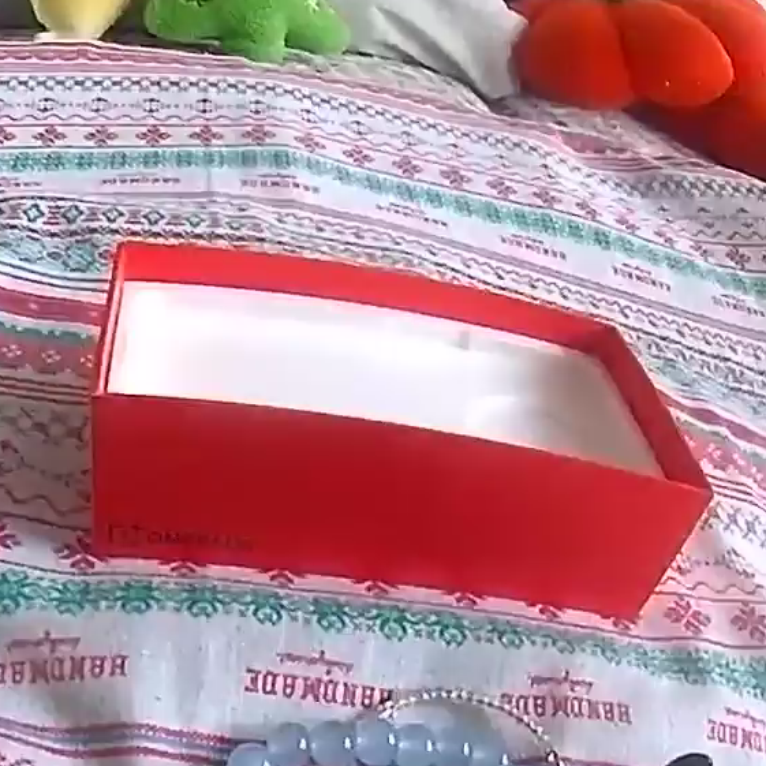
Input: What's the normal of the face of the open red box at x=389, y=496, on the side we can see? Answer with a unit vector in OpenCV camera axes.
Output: [0.13, 0.56, -0.82]
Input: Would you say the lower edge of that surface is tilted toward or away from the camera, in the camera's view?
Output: Away
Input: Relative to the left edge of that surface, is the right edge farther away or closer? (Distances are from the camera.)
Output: Farther away
